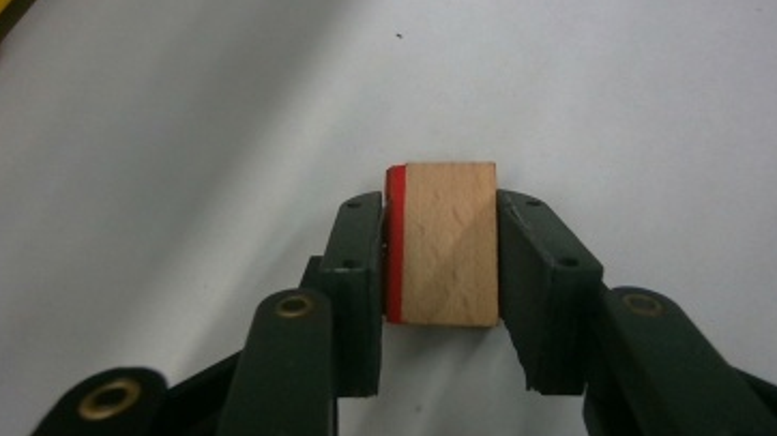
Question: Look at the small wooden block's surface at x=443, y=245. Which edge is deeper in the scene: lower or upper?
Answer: The upper edge

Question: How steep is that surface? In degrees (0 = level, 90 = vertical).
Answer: 4 degrees

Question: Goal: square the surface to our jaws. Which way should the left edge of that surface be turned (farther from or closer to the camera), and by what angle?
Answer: Turn it closer to the camera by 2 degrees

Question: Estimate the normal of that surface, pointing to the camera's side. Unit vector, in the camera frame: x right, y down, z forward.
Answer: [-0.05, -0.20, -0.98]

